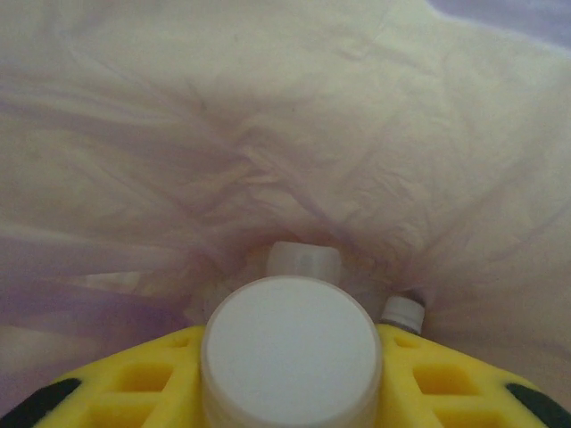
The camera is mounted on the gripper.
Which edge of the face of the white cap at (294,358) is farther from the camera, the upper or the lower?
upper
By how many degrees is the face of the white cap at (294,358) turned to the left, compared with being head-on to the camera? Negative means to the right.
-4
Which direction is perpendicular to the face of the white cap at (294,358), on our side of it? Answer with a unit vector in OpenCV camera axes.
(0.05, -0.79, -0.61)
